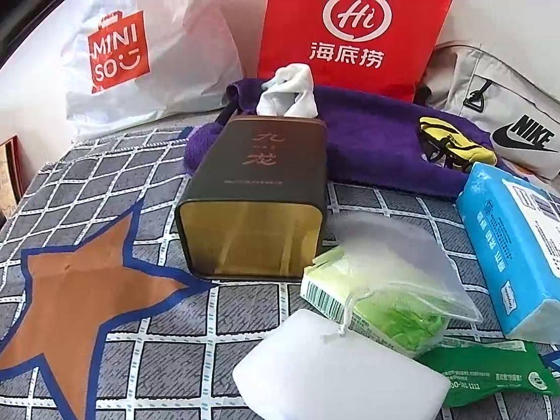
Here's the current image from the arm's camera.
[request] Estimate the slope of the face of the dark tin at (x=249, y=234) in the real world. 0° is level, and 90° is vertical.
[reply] 89°.
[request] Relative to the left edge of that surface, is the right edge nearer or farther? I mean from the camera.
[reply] Nearer.
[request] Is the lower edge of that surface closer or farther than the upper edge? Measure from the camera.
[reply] Farther.
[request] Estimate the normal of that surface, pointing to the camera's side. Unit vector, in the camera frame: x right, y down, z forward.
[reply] (-0.09, 0.62, -0.78)
